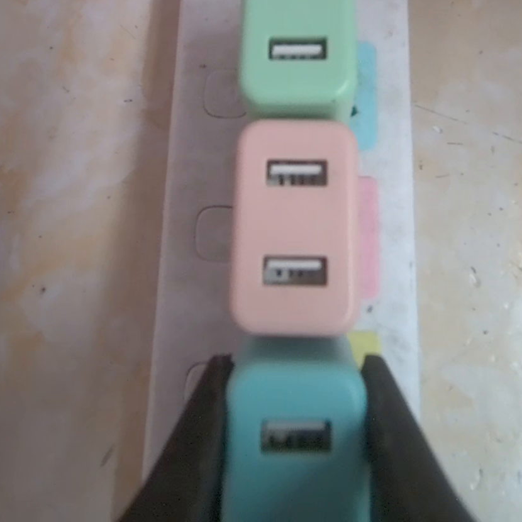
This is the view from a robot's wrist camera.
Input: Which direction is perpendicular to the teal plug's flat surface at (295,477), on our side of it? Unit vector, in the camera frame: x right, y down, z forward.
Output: [-0.07, 0.12, -0.99]
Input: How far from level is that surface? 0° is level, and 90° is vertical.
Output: 4°.
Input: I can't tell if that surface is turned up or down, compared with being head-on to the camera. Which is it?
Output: Down.
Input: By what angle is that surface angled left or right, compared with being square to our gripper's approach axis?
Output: 0°.
